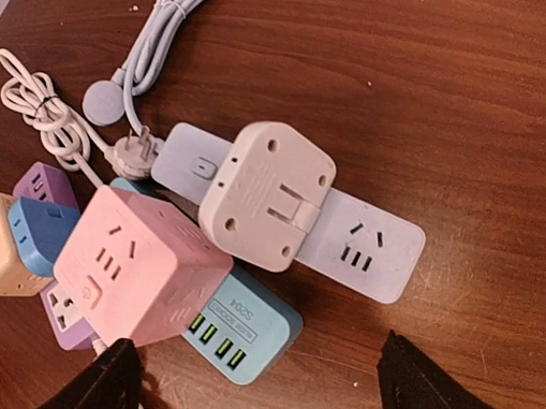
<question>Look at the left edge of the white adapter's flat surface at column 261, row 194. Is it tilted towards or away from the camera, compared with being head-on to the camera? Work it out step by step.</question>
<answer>Normal (right, down, forward): (0.55, 0.24, -0.80)
Result: Towards the camera.</answer>
